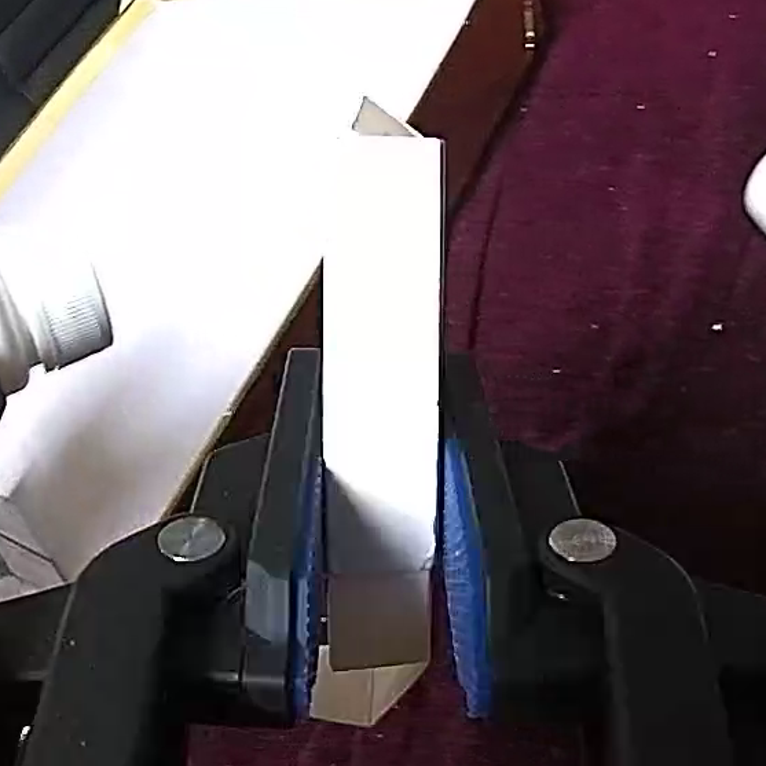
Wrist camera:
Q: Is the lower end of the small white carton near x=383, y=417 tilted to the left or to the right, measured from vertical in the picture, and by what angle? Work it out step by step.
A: Ends: lower x=376, y=726; upper x=389, y=104
Result: 1° left
